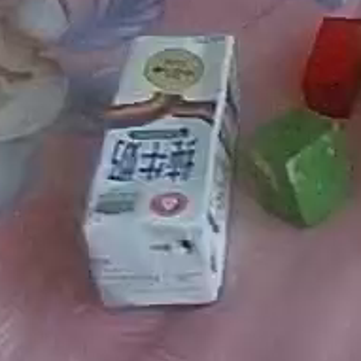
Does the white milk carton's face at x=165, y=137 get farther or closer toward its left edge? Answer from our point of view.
farther
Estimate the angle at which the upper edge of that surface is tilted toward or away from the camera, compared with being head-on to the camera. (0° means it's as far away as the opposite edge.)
55 degrees away from the camera
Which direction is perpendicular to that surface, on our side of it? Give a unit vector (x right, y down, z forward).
x=-0.14, y=-0.79, z=-0.59
